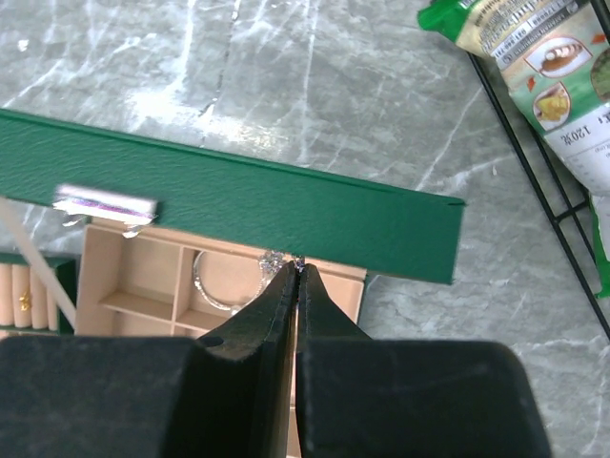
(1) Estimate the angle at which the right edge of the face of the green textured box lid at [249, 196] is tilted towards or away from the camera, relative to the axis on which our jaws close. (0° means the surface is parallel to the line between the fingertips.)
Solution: 1° away
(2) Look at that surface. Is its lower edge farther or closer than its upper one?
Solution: closer
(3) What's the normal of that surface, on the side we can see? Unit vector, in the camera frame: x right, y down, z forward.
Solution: x=-0.01, y=-0.09, z=-1.00
